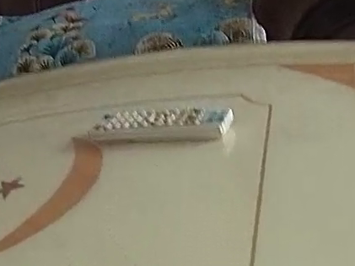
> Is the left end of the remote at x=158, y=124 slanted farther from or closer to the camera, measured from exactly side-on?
Farther
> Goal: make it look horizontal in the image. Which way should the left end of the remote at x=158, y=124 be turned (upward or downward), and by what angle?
Turn it up by 2°
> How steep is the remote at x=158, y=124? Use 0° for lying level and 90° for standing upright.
0°
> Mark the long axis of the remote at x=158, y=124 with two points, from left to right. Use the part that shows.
x=85, y=128 and x=232, y=123
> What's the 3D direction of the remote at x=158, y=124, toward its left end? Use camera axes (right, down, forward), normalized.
(-0.94, 0.01, 0.34)
